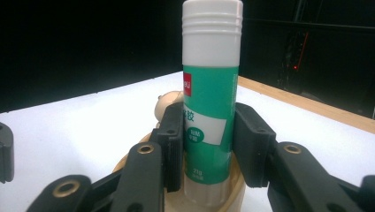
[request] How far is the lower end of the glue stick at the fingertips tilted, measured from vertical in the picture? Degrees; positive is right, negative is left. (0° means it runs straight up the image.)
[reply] -4
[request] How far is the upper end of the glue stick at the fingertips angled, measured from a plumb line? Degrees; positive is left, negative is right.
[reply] 1
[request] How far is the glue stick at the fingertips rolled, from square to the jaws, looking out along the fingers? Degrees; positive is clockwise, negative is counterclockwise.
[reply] 2
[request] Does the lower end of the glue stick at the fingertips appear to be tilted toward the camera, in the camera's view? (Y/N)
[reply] N
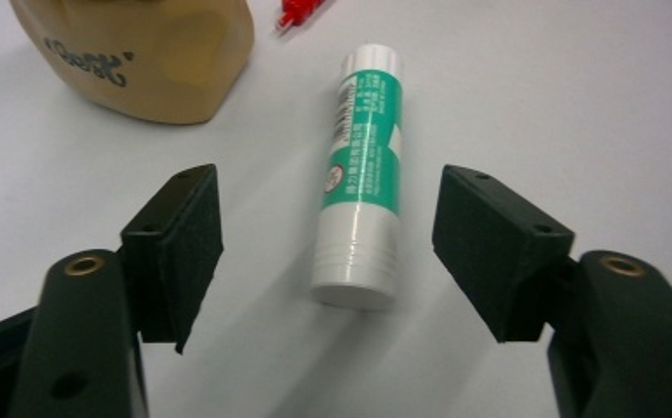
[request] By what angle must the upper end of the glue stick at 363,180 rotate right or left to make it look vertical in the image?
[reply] turn it 5° left
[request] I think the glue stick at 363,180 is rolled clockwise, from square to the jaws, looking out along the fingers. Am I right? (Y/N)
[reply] Y
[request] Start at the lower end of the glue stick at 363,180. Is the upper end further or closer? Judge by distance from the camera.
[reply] further
